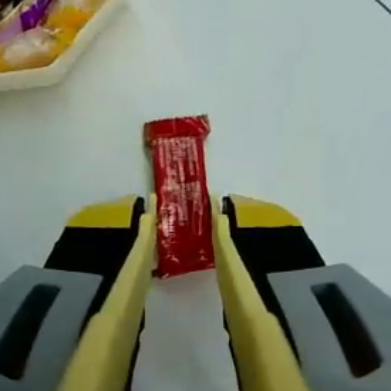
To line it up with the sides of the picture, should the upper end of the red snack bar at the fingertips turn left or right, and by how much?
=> turn it 5 degrees right
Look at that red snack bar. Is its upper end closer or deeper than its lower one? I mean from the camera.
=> deeper
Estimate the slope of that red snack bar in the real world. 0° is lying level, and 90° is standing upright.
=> 0 degrees
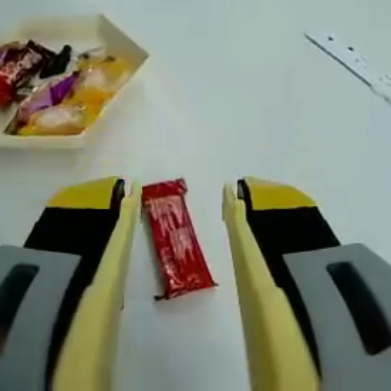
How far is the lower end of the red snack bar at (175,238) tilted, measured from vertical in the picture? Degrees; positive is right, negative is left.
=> 19
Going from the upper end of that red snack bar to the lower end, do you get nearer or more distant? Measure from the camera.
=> nearer
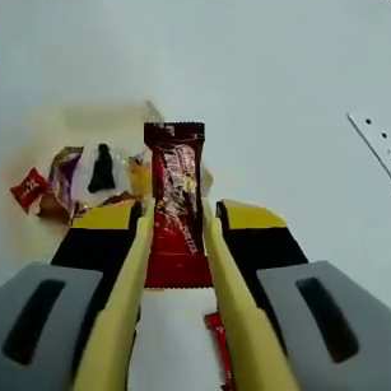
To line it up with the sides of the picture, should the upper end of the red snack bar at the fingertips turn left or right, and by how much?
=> turn it 2 degrees right
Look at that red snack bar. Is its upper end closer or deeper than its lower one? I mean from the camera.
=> deeper
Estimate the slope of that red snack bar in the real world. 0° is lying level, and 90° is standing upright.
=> 6 degrees
